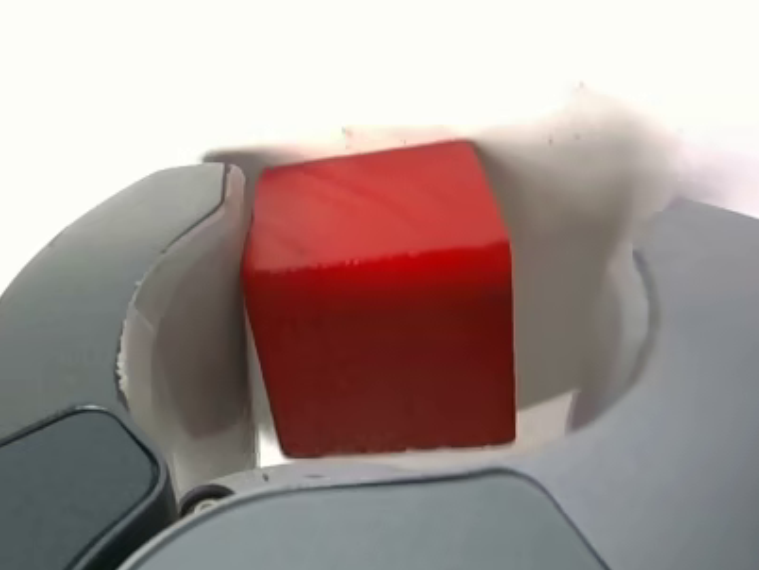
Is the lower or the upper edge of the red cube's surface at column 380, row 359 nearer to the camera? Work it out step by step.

Normal (right, down, forward): (0.10, 0.50, -0.86)
Result: The upper edge

